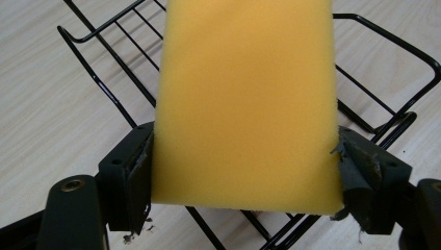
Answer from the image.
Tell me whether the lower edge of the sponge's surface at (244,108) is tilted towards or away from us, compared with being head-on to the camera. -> towards
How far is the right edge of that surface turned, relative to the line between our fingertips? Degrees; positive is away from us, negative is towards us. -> -2
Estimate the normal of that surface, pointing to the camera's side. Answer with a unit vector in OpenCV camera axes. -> [-0.03, -0.08, -1.00]
